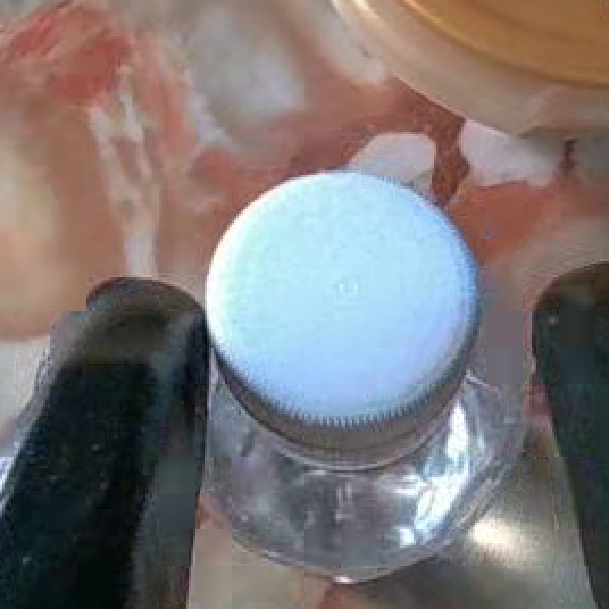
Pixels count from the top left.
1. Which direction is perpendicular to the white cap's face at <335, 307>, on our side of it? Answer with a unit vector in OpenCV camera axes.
(-0.05, -0.37, -0.93)
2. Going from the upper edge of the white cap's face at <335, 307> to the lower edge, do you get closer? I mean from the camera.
yes
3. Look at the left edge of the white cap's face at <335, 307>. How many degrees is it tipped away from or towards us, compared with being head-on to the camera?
away from us by 1°
